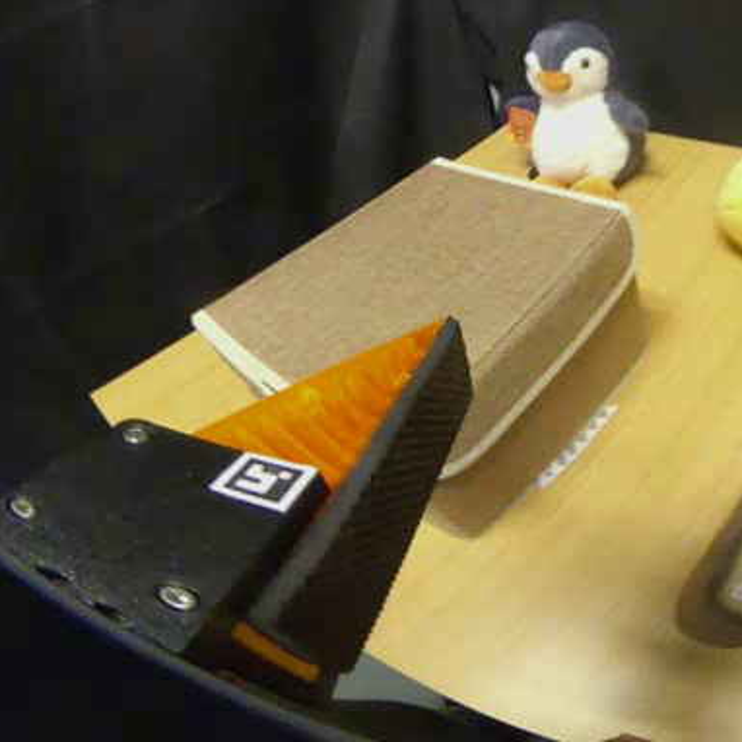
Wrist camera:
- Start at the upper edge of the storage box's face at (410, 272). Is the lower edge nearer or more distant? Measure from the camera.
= Nearer
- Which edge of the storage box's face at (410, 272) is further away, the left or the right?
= The left edge
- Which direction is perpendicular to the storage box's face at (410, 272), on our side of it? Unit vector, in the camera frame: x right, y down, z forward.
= [-0.34, -0.60, -0.73]
